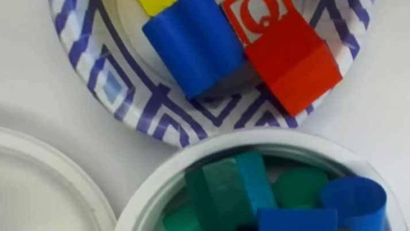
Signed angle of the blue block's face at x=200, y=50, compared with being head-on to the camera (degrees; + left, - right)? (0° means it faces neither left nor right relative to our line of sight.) -5
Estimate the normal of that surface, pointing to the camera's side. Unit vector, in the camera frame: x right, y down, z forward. (0.10, 0.08, -0.99)
